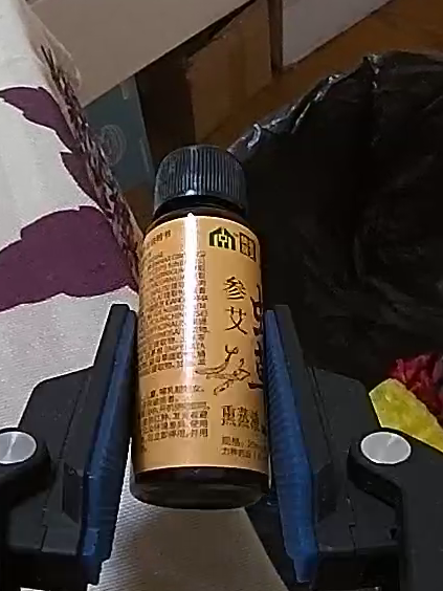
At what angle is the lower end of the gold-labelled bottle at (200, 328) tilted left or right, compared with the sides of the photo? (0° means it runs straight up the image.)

0 degrees

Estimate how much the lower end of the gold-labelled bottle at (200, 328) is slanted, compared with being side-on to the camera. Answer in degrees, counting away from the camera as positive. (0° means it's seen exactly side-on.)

-27

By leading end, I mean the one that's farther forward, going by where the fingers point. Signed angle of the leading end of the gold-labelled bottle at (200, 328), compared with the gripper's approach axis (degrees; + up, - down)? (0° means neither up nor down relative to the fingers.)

36

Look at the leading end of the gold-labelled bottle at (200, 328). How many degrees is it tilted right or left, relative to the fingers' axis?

1 degree right

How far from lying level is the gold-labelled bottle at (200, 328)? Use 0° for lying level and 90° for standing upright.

4 degrees

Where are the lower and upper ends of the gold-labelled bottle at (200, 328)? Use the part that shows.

(198, 509) and (201, 146)

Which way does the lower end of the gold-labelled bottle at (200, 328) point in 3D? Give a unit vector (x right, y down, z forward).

[0.01, 0.89, -0.46]

